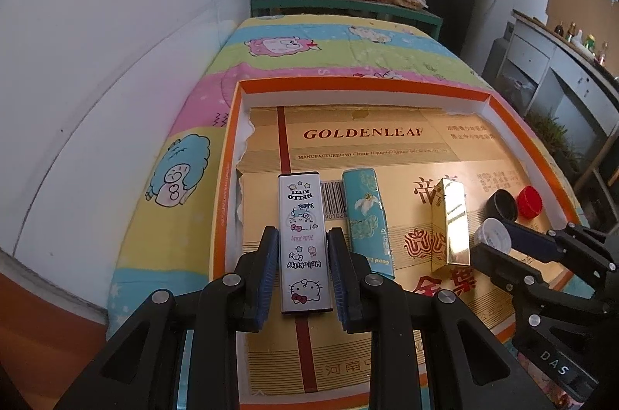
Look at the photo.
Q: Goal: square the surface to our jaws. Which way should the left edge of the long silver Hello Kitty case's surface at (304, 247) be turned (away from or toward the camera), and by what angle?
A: Turn it toward the camera by 1°
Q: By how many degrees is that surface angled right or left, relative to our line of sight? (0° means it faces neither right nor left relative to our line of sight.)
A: 0°
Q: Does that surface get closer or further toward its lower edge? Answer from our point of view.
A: Closer
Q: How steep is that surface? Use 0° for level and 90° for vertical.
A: 8°
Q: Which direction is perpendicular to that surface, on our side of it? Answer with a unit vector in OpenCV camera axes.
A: (0.02, -0.43, -0.90)
